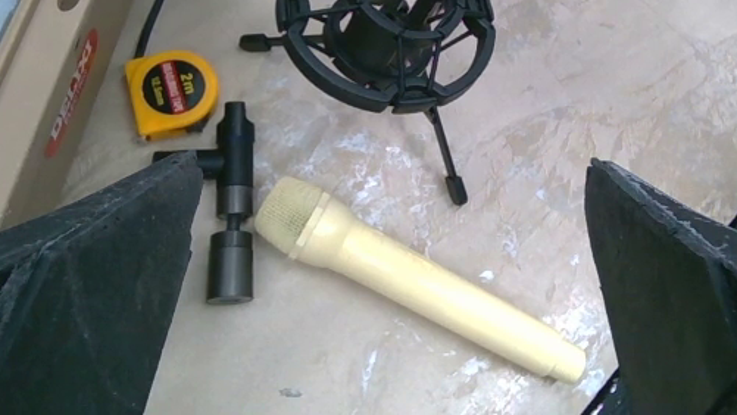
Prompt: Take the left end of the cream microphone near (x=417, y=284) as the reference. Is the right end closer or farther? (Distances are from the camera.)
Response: farther

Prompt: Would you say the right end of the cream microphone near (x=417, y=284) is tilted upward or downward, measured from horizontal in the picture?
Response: downward

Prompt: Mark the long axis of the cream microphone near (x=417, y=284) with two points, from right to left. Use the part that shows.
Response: (x=582, y=372) and (x=264, y=200)

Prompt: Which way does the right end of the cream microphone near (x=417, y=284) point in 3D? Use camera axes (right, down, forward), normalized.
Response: [0.86, 0.48, 0.17]

